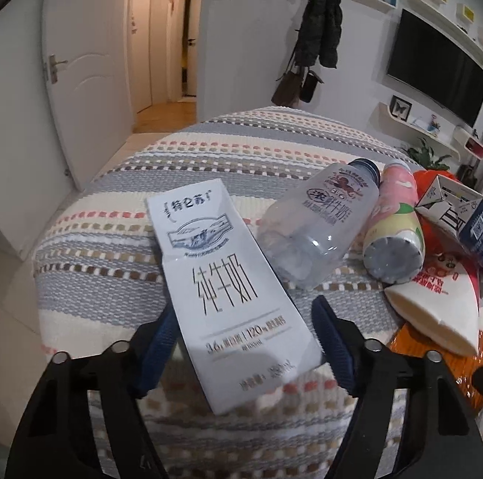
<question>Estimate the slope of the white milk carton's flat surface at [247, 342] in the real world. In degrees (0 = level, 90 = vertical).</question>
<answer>9 deg</answer>
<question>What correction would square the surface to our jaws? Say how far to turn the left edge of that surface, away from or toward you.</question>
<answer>turn it 1 deg away from me</answer>
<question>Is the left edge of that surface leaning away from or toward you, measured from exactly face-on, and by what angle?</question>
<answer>2 deg toward</answer>
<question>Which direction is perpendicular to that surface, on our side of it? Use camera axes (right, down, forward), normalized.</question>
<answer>[0.01, -0.49, -0.87]</answer>
